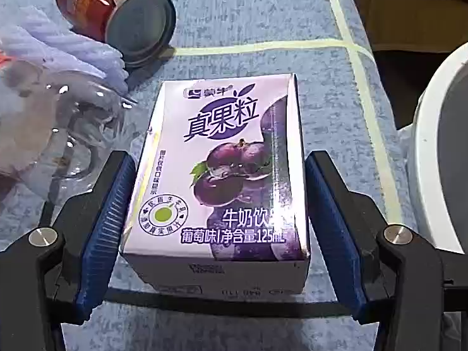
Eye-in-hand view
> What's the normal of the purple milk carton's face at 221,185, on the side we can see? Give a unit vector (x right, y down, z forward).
[-0.11, -0.57, -0.81]
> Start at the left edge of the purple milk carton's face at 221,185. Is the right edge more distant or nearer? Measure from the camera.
nearer
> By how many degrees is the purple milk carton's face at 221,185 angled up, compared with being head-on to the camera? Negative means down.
34
